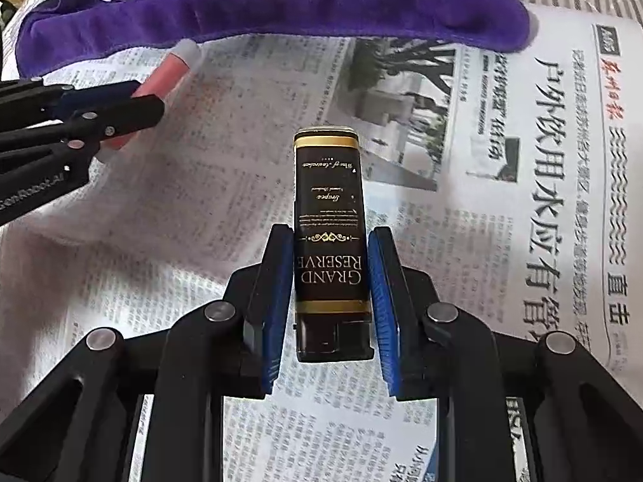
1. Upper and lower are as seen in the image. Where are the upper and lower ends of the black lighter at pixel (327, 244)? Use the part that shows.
(321, 127) and (335, 361)
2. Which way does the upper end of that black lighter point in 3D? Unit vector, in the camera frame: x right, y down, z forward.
(-0.05, -0.97, 0.22)
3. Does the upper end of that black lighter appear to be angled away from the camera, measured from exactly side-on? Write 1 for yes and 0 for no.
1
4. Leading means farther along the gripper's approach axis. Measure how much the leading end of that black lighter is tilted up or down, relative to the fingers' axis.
47 deg up
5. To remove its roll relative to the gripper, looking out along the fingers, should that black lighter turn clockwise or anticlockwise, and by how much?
turn it 5 deg clockwise
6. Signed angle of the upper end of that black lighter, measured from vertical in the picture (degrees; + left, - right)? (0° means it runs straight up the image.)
3
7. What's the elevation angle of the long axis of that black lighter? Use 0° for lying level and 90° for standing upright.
1 deg
